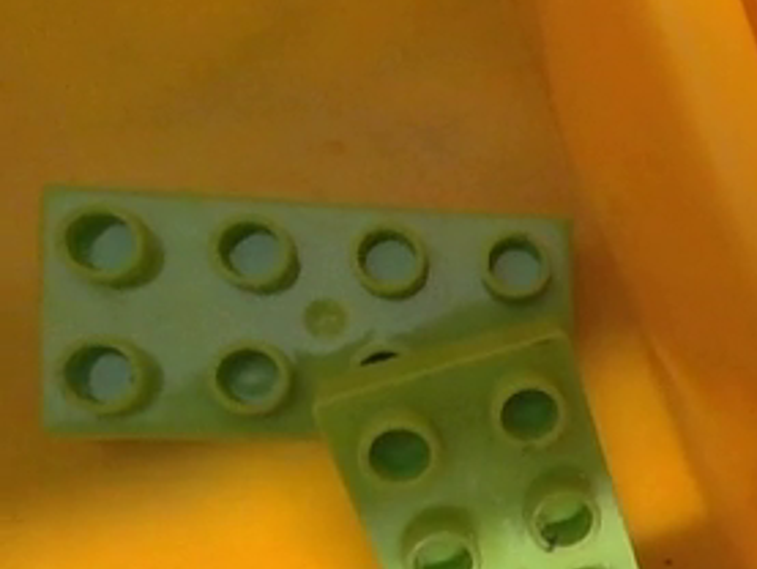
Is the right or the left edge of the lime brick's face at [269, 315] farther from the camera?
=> The left edge
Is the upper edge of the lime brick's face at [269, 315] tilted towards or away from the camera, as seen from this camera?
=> Away from the camera
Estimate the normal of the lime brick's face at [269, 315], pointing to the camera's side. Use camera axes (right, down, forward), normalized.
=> (-0.10, -0.17, -0.98)
